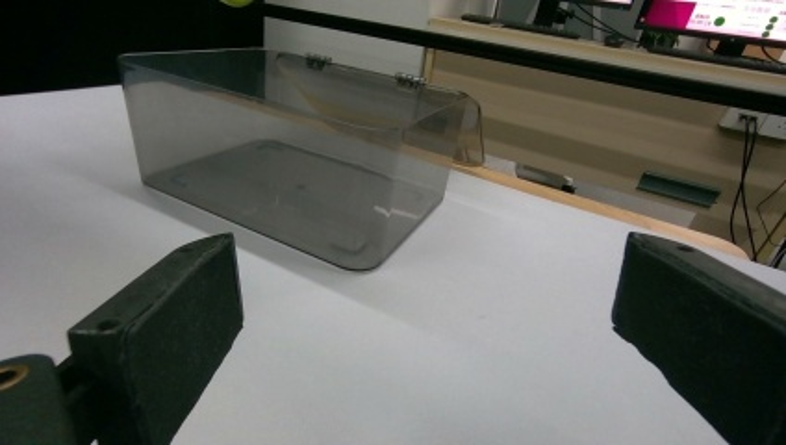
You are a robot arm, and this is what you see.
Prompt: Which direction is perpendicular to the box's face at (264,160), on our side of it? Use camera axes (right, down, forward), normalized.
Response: x=-0.42, y=0.42, z=-0.80

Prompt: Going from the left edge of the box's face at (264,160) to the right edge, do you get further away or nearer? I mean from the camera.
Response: Nearer.

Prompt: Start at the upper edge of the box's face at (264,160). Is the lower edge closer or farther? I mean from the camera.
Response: Farther.

